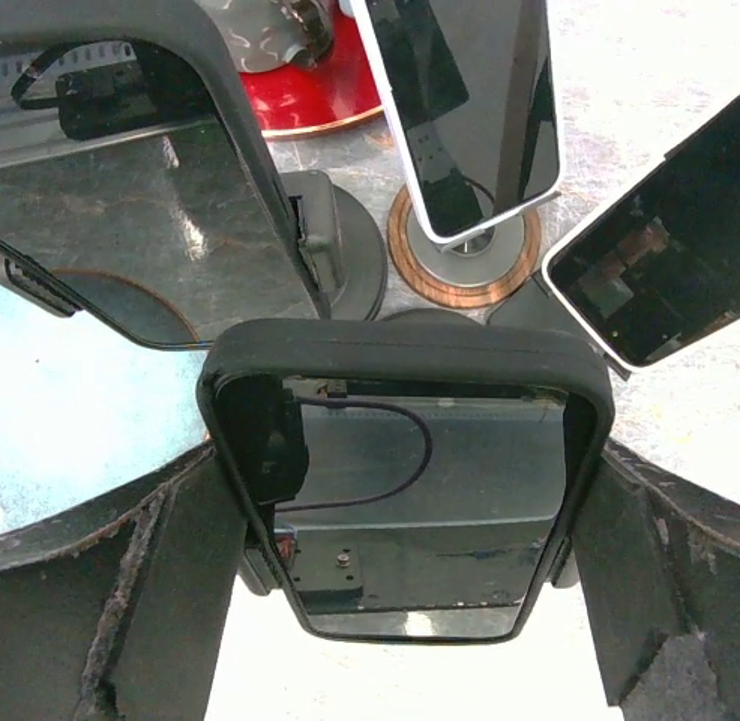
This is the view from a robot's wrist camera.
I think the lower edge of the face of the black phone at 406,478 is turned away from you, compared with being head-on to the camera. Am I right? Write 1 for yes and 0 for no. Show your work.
Normal (right, down, forward): (-0.07, 0.74, -0.67)
Result: 1
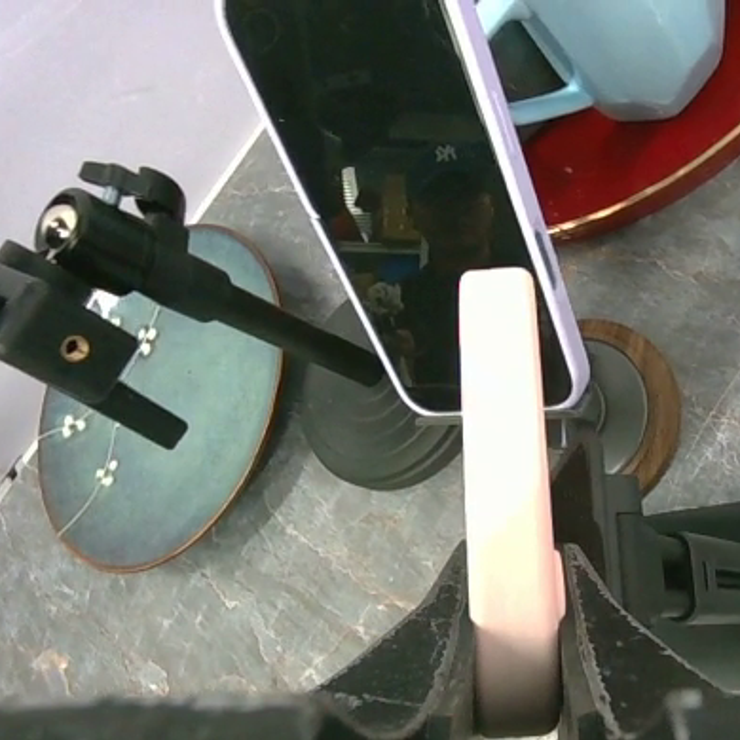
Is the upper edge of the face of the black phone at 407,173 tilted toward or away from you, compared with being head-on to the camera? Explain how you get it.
Normal (right, down, forward): (-0.50, 0.56, -0.66)
Result: Toward me.
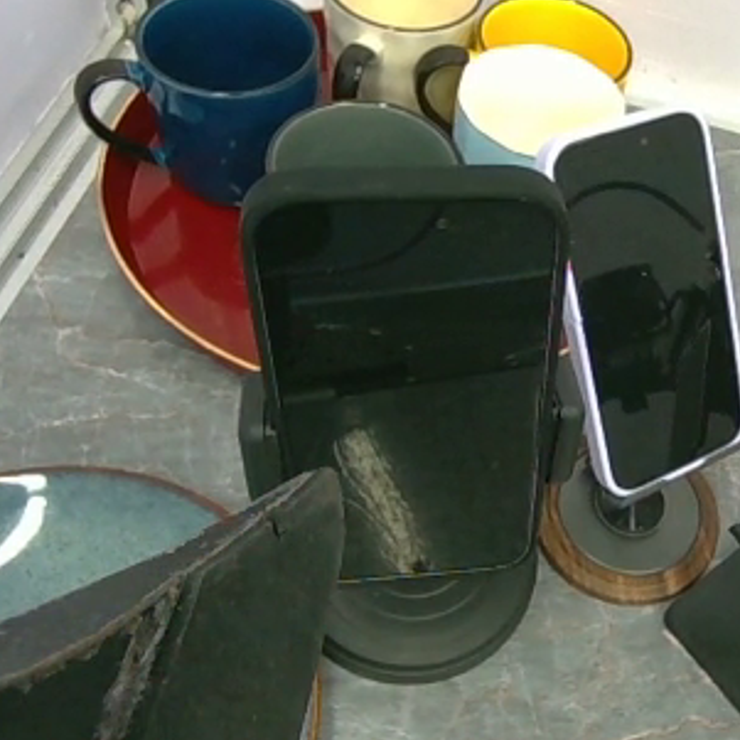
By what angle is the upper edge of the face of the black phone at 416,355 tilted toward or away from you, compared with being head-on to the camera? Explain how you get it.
Normal (right, down, forward): (0.05, 0.69, -0.72)
Result: Toward me by 43°.
